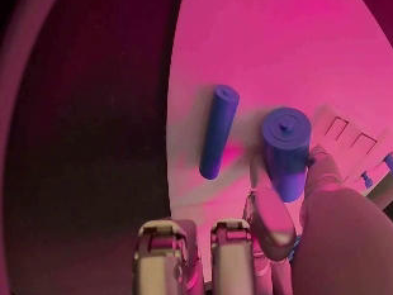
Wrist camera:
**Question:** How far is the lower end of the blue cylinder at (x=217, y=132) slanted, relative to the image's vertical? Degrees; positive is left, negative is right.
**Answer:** 14

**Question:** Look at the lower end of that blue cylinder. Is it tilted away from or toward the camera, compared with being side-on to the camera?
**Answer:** Away from the camera.

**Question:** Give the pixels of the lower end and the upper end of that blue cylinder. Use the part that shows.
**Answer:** (x=207, y=178) and (x=229, y=87)

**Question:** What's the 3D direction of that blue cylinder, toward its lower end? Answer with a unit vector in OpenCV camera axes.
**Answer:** (-0.13, 0.74, 0.66)

